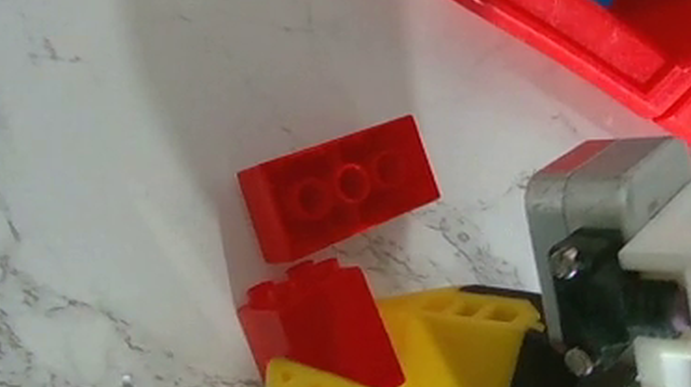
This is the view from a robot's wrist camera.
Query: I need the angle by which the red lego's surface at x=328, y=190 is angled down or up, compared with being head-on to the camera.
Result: Up by 10 degrees.
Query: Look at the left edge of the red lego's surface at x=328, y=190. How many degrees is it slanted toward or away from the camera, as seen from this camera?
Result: Toward the camera by 31 degrees.
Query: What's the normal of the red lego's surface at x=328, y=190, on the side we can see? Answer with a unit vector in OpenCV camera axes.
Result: (0.53, -0.14, -0.84)
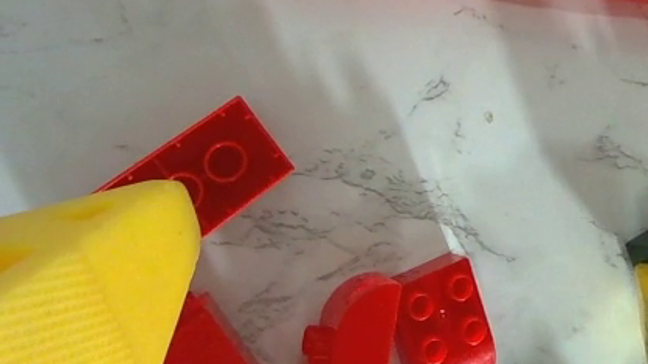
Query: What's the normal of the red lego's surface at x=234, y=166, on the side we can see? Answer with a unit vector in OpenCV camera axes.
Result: (0.11, 0.04, -0.99)
